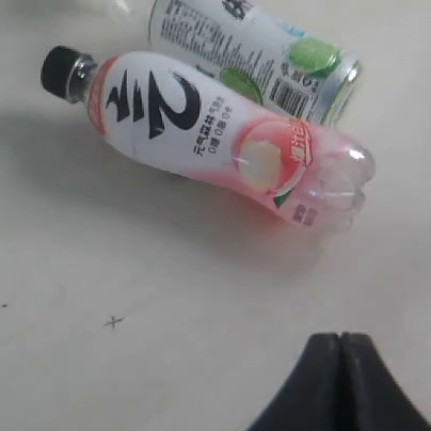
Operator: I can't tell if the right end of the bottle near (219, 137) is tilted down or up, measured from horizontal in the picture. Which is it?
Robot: down
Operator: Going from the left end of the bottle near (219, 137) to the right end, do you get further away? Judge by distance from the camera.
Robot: no
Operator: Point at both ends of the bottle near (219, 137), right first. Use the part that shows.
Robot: (364, 200) and (45, 61)
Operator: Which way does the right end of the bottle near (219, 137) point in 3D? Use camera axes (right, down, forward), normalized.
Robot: x=0.91, y=0.39, z=-0.12
